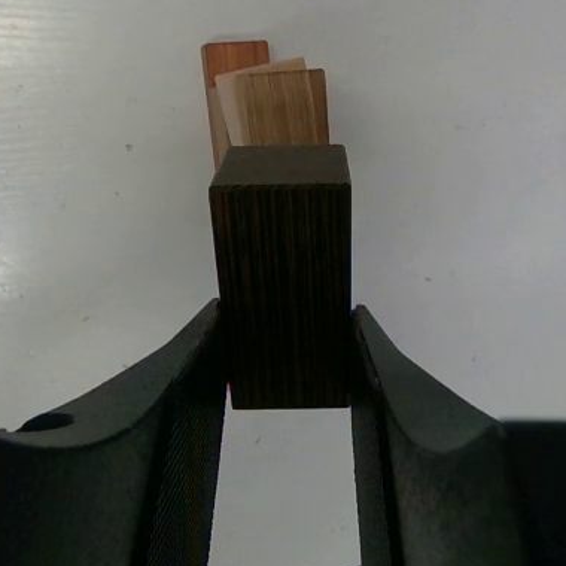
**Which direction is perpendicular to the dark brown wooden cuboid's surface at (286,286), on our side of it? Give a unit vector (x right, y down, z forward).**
[0.01, 0.47, -0.88]

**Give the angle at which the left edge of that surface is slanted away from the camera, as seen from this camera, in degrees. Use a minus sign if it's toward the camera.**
-1

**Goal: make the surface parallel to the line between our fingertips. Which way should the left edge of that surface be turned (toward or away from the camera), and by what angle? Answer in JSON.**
{"turn": "away", "degrees": 4}

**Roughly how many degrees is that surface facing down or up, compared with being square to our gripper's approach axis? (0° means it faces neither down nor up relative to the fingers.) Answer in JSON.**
{"direction": "up", "degrees": 26}

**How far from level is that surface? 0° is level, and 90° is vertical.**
18°

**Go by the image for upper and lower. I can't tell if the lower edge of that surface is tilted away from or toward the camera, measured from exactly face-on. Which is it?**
Away

